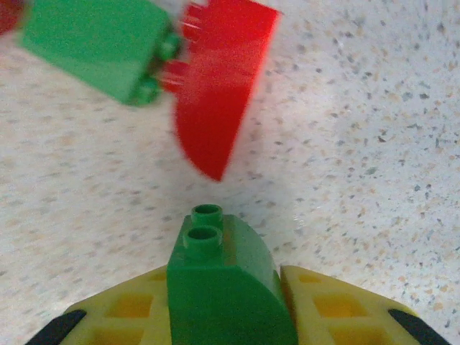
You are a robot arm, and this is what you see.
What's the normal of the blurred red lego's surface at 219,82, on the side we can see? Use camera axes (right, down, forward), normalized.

x=-0.04, y=0.15, z=-0.99

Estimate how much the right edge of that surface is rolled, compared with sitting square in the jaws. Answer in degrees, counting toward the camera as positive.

1

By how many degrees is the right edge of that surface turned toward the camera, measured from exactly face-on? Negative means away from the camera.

4

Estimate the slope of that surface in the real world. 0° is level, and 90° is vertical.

4 degrees.

